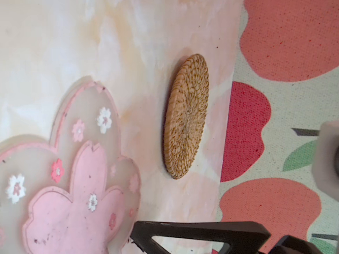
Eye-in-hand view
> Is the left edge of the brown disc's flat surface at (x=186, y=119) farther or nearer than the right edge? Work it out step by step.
Normal (right, down, forward): [0.95, 0.06, -0.30]
Result: nearer
